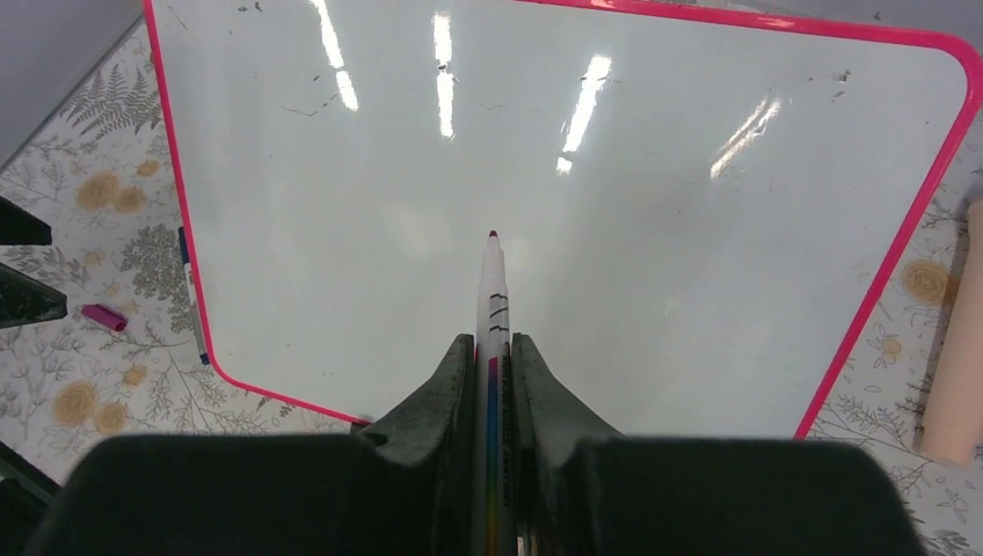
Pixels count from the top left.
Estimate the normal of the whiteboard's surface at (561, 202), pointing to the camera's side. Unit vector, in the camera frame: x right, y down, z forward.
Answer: x=-0.27, y=0.41, z=-0.87
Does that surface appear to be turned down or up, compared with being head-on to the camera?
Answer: Down
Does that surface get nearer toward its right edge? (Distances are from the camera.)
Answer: Yes
